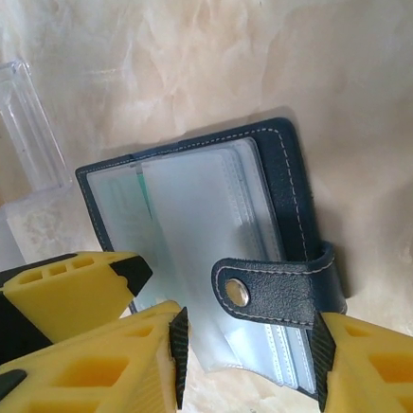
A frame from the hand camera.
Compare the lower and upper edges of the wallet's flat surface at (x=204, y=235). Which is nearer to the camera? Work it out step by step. Normal (right, down, forward): (-0.75, 0.33, -0.57)
Result: Upper.
